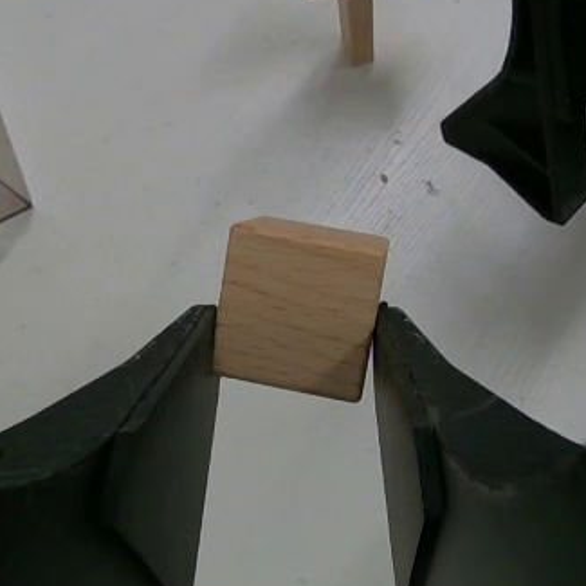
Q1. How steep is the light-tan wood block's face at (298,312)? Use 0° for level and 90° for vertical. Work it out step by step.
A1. Normal (right, down, forward): x=-0.15, y=0.17, z=-0.97
Up: x=-0.12, y=-0.23, z=-0.96
Result: 23°

